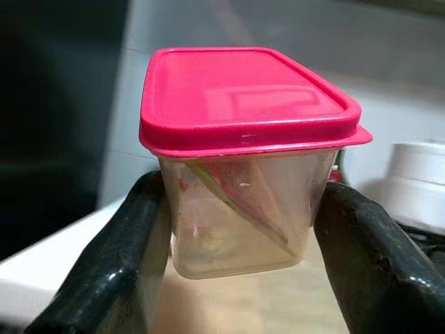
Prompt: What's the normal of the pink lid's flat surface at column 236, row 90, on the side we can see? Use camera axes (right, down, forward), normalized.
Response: x=0.02, y=-0.84, z=-0.54

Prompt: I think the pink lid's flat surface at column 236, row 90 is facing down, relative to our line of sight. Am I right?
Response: no

